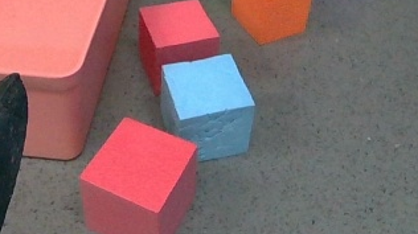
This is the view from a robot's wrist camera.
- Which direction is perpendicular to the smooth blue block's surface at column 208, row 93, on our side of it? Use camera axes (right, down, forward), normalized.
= x=0.05, y=-0.68, z=-0.74
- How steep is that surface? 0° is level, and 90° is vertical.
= 2 degrees.
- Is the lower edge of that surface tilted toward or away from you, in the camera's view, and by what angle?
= 45 degrees toward me.
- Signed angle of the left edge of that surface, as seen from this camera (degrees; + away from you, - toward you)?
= -4
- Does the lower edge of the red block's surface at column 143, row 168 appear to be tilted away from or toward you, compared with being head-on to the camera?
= Toward me.
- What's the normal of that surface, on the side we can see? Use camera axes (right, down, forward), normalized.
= x=0.06, y=-0.66, z=-0.75
